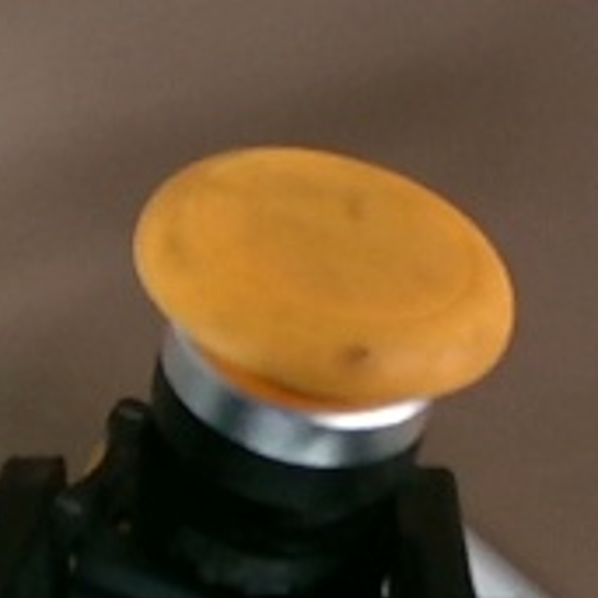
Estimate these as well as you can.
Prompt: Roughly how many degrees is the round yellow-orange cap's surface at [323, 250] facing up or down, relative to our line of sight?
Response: 51 deg up

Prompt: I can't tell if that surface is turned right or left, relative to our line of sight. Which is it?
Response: right

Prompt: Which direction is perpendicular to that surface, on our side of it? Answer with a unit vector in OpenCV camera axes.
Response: [0.17, -0.74, -0.65]

